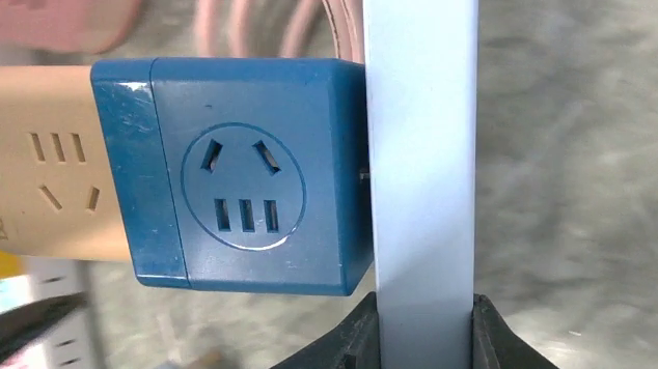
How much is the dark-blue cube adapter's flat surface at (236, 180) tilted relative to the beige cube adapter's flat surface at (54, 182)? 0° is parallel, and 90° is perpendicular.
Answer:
3 degrees
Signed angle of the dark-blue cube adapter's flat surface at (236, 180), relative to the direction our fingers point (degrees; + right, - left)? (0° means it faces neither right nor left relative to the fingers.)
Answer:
-5
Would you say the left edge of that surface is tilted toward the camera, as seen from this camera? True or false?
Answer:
False
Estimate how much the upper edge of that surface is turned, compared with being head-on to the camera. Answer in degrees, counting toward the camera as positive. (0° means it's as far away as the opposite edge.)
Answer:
12
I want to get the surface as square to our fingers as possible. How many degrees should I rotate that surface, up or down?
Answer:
Turn it down by 32 degrees
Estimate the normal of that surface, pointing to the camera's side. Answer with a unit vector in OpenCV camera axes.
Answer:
(-0.32, 0.18, -0.93)
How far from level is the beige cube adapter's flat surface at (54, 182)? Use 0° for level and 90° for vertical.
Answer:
17 degrees
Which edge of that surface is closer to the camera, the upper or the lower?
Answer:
Upper
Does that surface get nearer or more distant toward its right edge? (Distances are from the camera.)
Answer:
Nearer
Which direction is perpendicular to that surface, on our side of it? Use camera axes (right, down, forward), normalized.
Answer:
(-0.37, 0.16, -0.91)
